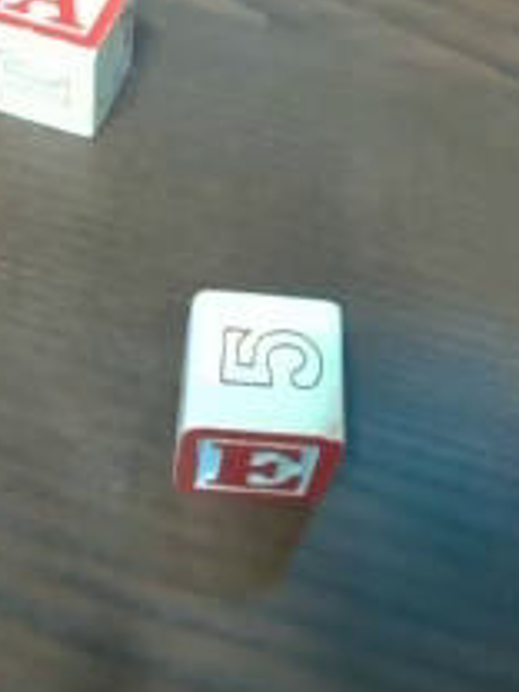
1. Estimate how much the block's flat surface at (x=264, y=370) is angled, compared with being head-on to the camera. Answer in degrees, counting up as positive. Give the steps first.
Normal (right, down, forward): [0.12, -0.51, -0.85]
Result: 30
